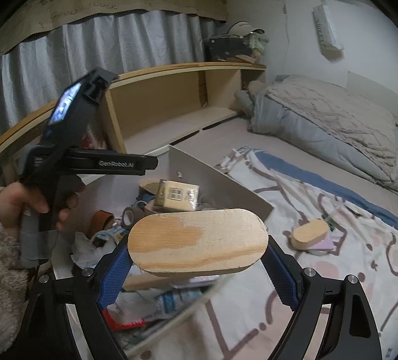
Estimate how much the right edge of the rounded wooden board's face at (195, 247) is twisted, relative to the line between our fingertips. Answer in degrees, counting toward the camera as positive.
2
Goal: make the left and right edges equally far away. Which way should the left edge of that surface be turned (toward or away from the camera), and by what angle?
turn it toward the camera by 2°
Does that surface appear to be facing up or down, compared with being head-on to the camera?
up
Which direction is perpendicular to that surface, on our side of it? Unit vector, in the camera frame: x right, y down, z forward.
[-0.02, -0.58, -0.81]
